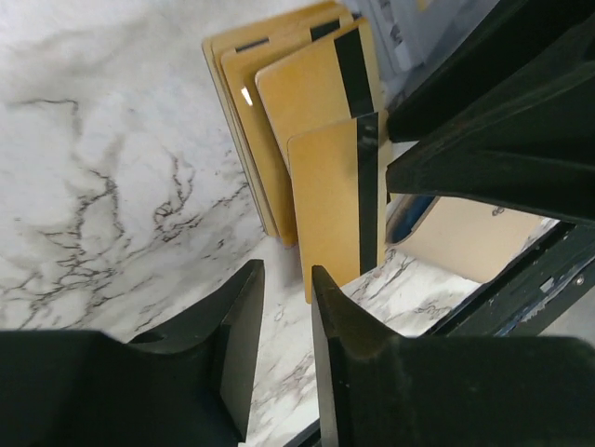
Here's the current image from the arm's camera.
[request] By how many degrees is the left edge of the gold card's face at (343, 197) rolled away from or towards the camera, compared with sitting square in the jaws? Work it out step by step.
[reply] Normal (right, down, forward): (0.51, 0.38, -0.77)
Line between the fingertips: (1.00, 0.00, -0.01)
Result: 31 degrees towards
